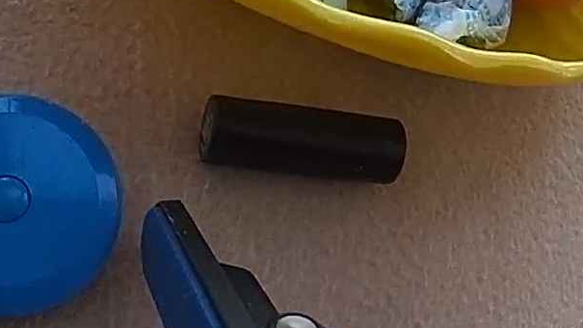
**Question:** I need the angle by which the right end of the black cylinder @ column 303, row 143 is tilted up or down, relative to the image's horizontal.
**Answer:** Down by 7 deg

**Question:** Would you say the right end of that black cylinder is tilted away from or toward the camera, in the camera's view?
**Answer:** Away

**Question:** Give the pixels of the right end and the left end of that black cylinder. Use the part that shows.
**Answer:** column 406, row 155 and column 199, row 130

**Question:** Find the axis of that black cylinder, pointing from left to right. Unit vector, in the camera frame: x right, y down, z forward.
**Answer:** [0.95, 0.12, 0.30]

